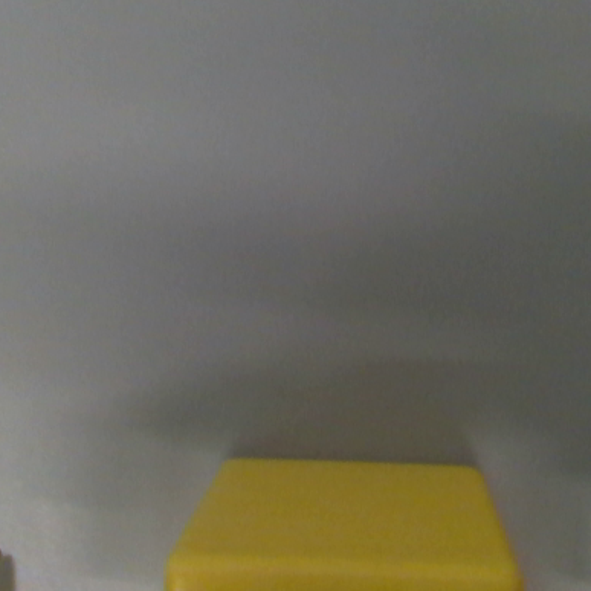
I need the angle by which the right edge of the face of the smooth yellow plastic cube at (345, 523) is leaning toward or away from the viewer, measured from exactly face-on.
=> 3° away from the viewer.
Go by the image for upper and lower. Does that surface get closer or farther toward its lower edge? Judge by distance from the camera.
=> Closer.
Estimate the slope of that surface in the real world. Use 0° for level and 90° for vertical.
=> 90°.
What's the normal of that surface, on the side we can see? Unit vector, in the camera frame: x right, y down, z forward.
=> (0.01, -0.99, -0.13)
